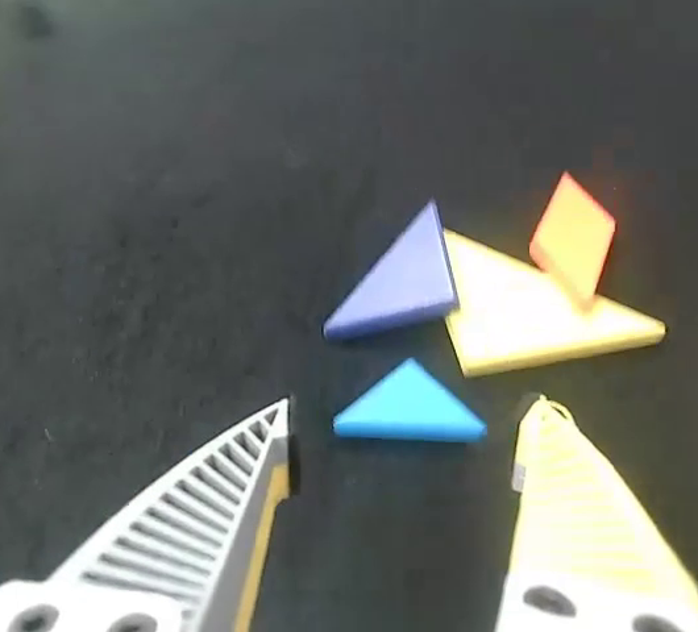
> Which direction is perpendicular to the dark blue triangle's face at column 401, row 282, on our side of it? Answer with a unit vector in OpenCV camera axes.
x=-0.23, y=-0.48, z=-0.85
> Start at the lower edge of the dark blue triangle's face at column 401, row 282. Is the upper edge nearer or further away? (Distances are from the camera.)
further away
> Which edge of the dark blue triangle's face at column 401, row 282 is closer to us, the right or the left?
the right edge
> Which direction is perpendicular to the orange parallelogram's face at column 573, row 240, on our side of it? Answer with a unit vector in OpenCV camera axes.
x=-0.01, y=-0.66, z=-0.75
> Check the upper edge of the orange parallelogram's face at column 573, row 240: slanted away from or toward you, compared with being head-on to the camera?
away from me
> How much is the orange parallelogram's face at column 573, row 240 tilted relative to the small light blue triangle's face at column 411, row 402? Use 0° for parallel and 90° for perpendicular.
10 degrees
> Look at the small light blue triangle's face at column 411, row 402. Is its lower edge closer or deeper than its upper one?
closer
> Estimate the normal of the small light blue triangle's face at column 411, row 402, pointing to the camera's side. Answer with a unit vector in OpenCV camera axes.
x=-0.05, y=-0.52, z=-0.85
